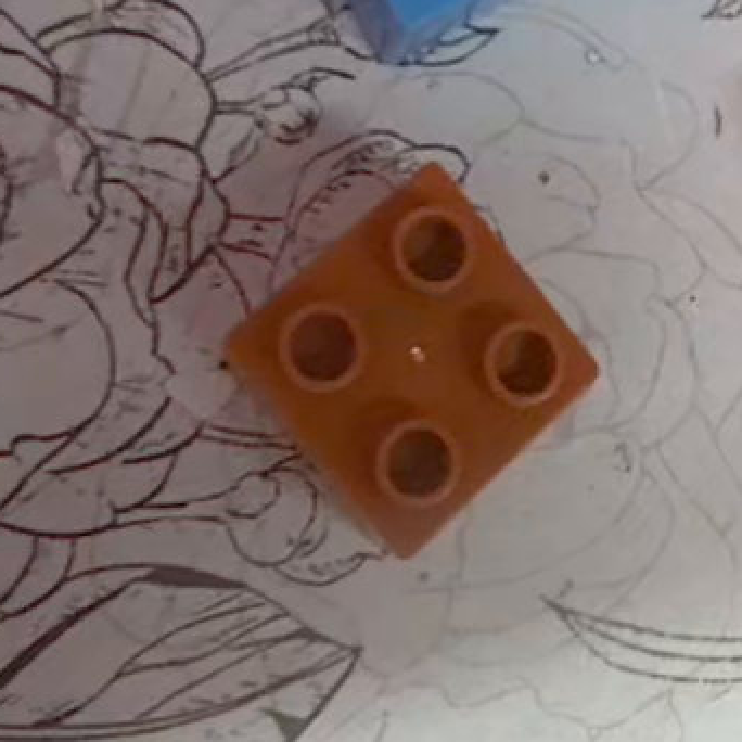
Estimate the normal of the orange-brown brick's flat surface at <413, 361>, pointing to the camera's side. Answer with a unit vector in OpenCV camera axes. [0.13, -0.04, -0.99]
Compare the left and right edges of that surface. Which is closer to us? left
